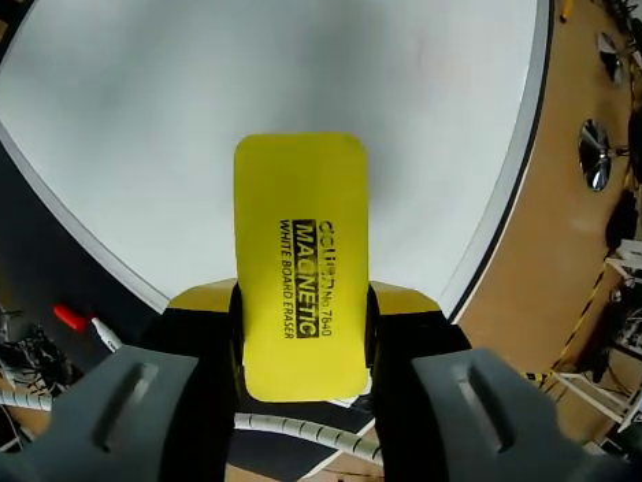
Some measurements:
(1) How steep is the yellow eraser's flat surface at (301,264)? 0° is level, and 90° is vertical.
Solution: 11°.
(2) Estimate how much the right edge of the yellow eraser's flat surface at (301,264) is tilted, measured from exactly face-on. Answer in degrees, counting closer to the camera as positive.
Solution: -1
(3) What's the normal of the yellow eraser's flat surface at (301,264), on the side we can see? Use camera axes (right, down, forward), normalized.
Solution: (0.07, 0.01, -1.00)
